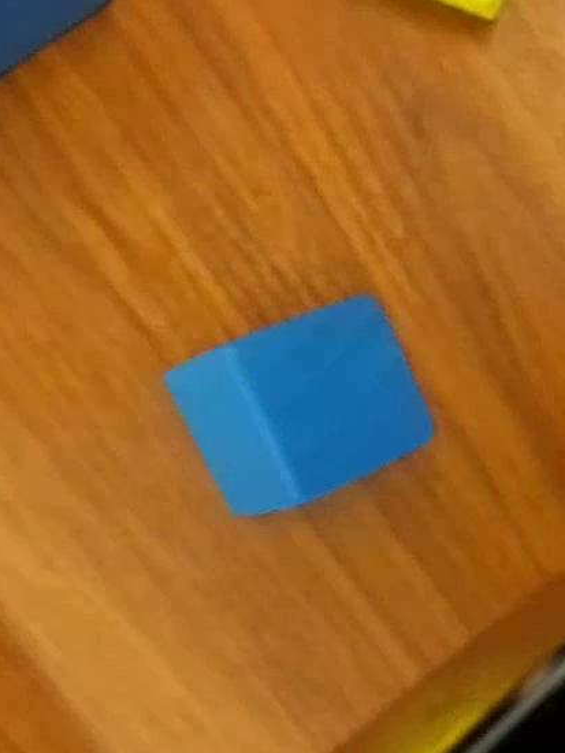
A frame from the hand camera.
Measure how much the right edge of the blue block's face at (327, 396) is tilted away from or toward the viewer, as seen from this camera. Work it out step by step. Normal (right, down, forward): [0.41, -0.17, -0.90]
Result: away by 27°
